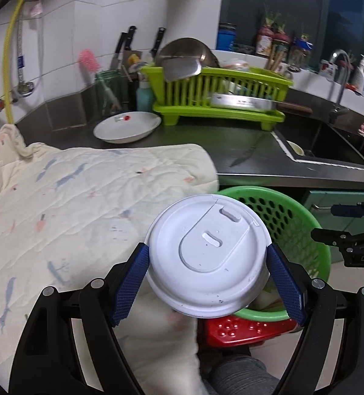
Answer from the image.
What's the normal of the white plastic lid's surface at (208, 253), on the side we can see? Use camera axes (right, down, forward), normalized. x=-0.09, y=-0.56, z=-0.83
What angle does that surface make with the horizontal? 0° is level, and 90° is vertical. 12 deg
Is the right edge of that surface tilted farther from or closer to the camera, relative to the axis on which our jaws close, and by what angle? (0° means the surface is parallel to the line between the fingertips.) 0 deg
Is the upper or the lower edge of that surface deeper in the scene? upper
